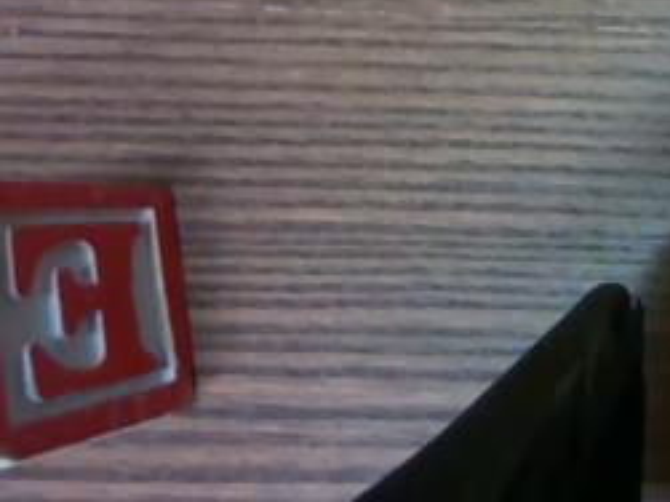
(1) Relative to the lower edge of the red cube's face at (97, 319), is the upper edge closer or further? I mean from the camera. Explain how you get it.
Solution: Normal (right, down, forward): [0.83, -0.23, -0.52]
Result: Further.
